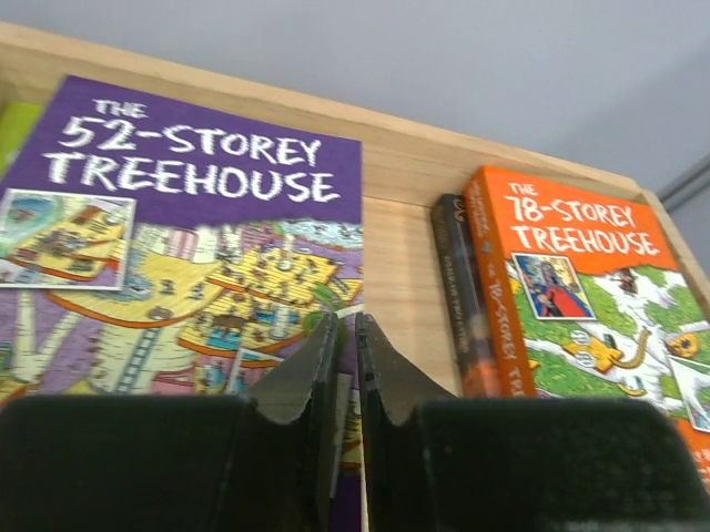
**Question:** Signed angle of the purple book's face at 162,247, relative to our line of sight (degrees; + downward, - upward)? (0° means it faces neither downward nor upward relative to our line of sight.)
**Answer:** -35

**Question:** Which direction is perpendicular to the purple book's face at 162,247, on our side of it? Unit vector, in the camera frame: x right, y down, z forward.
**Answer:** x=0.31, y=-0.54, z=-0.78

